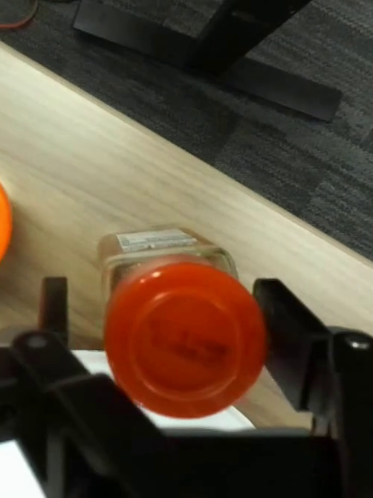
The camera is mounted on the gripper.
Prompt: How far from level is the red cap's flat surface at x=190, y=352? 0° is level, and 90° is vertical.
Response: 3 degrees

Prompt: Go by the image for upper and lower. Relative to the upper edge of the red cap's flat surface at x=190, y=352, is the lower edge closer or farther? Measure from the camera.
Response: farther

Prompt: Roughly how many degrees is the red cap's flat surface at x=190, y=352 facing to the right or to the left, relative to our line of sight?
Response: 7 degrees to the right

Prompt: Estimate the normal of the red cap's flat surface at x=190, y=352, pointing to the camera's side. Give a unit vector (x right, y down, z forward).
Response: x=0.12, y=0.10, z=-0.99

